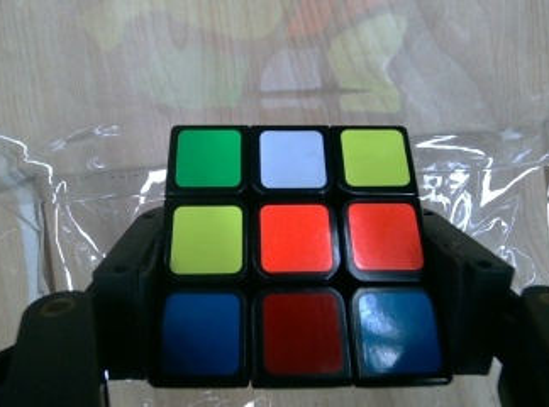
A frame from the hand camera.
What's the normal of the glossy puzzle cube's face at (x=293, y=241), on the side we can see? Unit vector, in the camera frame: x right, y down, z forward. x=0.09, y=-0.38, z=-0.92
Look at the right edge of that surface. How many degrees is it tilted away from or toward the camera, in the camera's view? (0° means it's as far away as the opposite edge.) 8 degrees away
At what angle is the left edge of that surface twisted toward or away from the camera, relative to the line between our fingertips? 1 degree toward
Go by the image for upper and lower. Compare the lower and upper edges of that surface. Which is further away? upper
